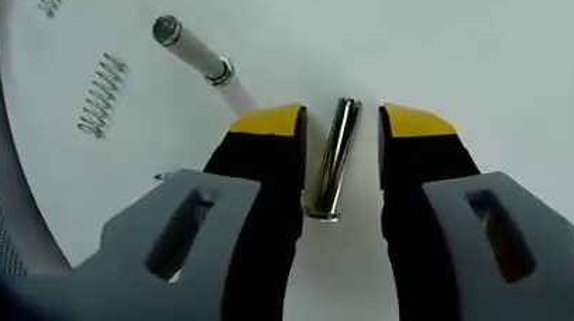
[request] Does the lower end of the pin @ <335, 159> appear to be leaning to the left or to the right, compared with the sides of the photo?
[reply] To the left
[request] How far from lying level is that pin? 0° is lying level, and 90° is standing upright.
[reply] 1 degree
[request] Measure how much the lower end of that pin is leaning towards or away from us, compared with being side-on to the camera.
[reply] 3 degrees away from us
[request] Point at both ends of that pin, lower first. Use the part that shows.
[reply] <321, 219> and <348, 98>
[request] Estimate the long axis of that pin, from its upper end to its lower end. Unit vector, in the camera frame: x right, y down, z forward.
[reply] [-0.24, 0.97, 0.08]
